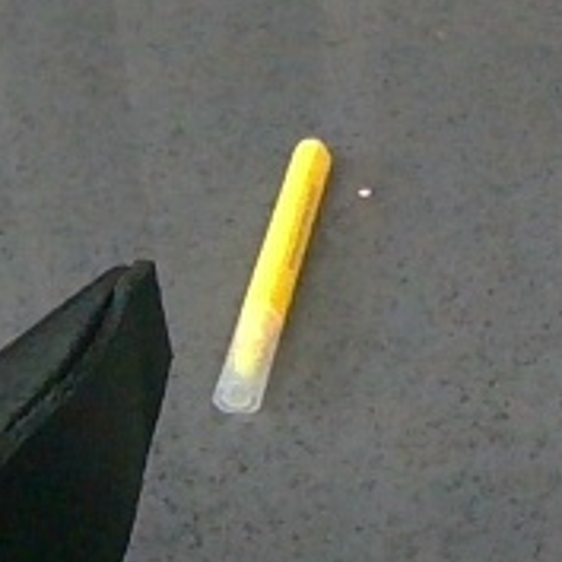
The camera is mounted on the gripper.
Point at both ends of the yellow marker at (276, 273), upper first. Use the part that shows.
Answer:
(318, 139) and (232, 413)
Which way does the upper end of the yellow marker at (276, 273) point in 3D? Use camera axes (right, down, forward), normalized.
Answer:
(0.21, -0.71, 0.67)
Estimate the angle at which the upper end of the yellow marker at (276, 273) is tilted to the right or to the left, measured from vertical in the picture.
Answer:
17° to the right
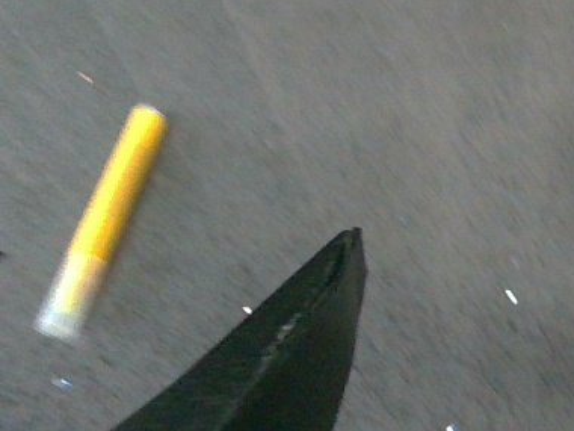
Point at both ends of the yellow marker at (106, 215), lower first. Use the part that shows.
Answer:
(52, 336) and (153, 107)
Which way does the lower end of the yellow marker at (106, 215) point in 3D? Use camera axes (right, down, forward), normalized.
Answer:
(-0.17, 0.86, -0.48)
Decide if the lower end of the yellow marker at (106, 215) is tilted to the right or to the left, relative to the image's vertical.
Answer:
To the left
